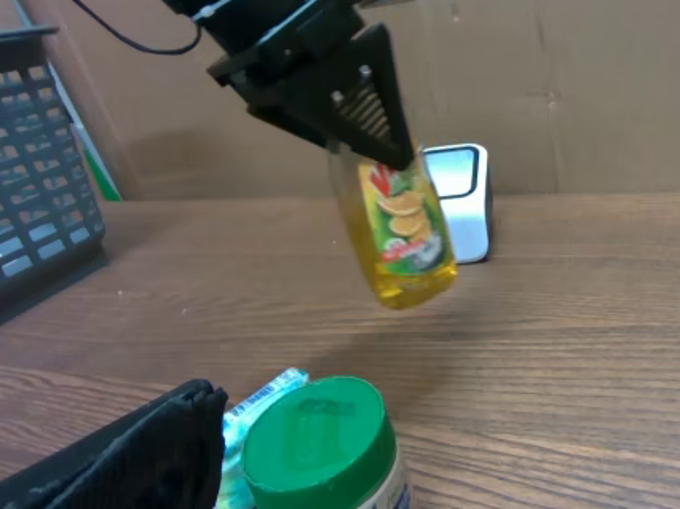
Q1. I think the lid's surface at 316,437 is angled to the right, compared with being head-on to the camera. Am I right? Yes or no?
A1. no

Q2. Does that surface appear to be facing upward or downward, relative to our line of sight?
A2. upward

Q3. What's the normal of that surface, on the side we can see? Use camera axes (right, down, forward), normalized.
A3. x=-0.26, y=-0.87, z=-0.43

